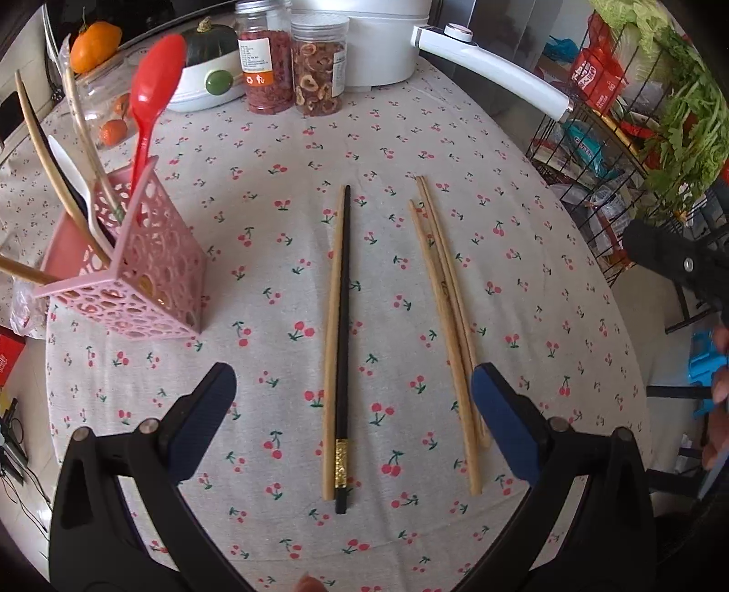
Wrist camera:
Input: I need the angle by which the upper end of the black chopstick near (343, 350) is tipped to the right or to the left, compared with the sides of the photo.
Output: 1° to the right
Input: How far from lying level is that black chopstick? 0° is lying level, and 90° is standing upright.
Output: 1°
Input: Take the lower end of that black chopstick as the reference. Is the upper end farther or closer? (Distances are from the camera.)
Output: farther
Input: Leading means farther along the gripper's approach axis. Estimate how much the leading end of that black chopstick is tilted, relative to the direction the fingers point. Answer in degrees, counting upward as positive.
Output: 50
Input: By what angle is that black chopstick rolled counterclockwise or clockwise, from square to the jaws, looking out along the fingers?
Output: 1° clockwise
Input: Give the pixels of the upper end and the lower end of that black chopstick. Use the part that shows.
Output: (347, 185) and (340, 513)
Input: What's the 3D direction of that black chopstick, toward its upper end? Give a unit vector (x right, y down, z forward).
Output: x=0.00, y=-0.92, z=0.39
